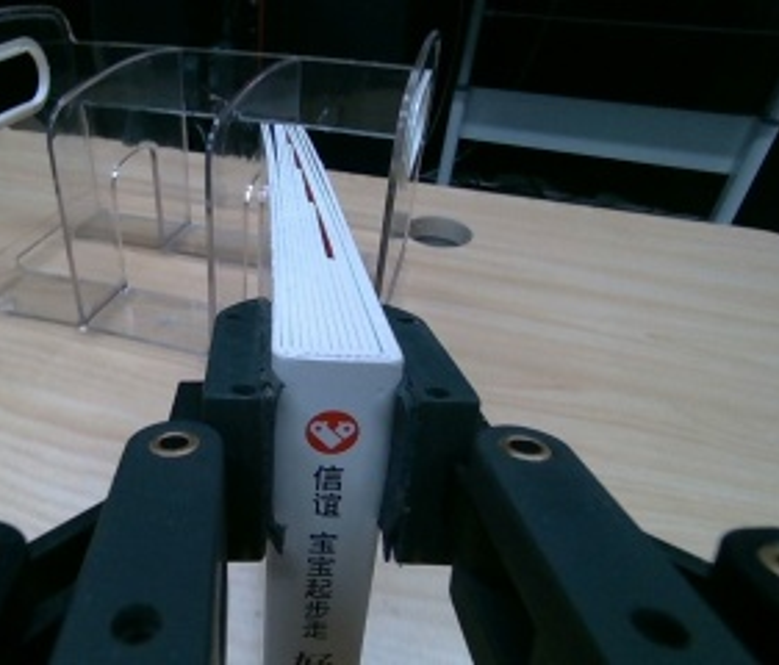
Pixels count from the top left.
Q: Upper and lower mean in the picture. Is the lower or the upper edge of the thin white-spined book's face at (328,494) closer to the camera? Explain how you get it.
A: Normal (right, down, forward): x=0.21, y=0.38, z=-0.90
Result: upper
